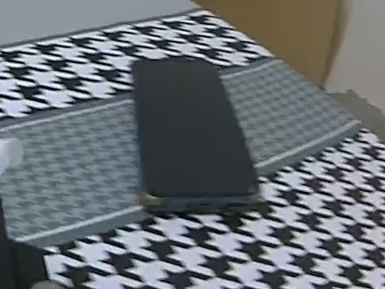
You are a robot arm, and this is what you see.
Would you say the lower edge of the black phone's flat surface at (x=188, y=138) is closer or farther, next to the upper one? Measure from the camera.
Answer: closer
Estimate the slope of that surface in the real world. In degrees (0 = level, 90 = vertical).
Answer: 1°
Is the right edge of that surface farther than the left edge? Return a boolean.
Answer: true
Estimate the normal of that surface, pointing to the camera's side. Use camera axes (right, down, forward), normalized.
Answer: (0.14, -0.77, -0.62)
